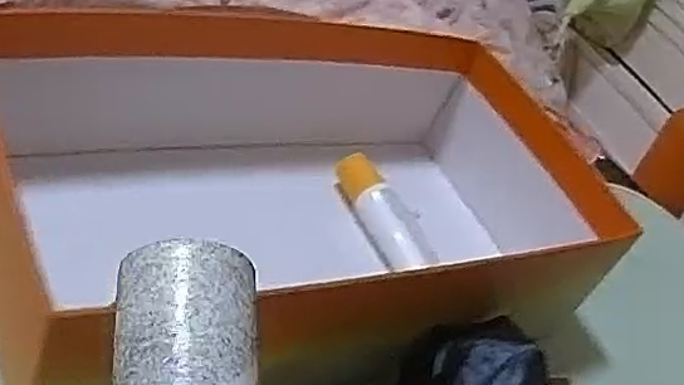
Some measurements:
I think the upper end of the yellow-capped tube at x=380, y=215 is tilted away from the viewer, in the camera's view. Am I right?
yes
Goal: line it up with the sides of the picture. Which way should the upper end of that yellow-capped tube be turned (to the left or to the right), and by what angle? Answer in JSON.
{"turn": "right", "degrees": 31}
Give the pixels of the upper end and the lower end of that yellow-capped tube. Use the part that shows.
x=345, y=157 and x=415, y=274
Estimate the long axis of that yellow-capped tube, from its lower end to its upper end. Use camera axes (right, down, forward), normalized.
(-0.46, -0.76, 0.46)
